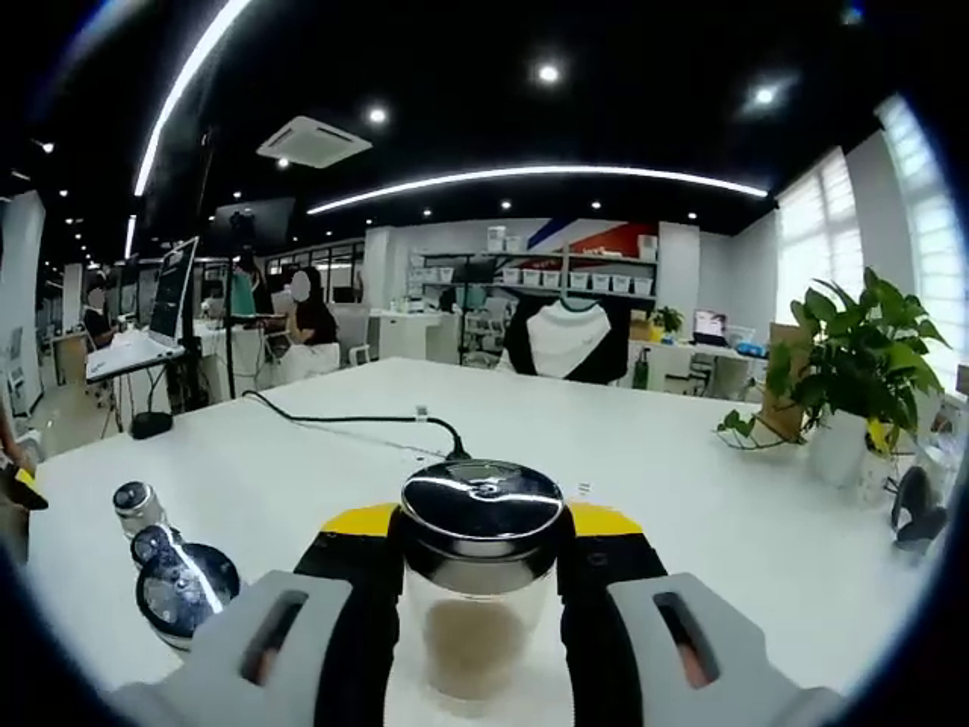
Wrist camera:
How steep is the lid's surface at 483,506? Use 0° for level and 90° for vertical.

1°

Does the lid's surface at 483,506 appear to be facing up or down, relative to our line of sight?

up

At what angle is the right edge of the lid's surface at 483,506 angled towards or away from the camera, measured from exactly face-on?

away by 4°

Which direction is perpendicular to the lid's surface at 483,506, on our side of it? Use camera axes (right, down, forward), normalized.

x=0.04, y=-0.98, z=-0.20

